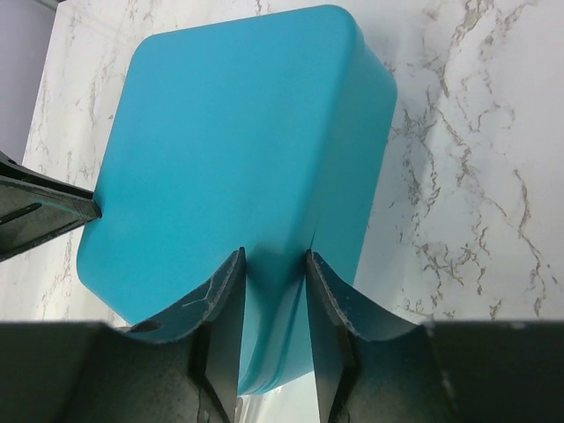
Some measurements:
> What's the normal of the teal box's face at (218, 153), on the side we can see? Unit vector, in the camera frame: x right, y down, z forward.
(-0.56, -0.18, -0.81)
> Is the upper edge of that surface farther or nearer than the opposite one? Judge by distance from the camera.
Farther.
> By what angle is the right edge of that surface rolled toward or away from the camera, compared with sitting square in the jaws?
34° toward.
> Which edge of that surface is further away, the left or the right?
Left.
